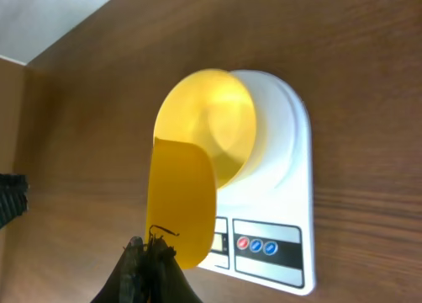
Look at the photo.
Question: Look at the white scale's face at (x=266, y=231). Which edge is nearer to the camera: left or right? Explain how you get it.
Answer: Normal (right, down, forward): x=-0.55, y=0.01, z=-0.83
Result: Right.

